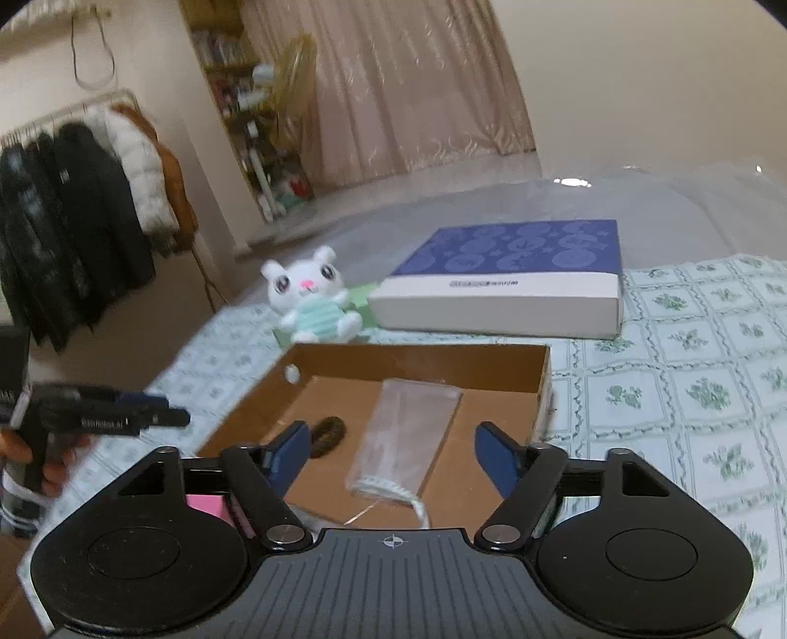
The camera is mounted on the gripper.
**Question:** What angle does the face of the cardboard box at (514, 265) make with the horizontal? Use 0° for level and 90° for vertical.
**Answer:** 1°

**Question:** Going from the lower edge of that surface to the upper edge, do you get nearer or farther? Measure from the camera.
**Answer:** Farther

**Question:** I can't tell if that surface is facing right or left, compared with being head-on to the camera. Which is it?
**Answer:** Left

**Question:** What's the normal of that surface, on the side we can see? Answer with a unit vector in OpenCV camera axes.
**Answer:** (-0.31, -0.82, -0.47)

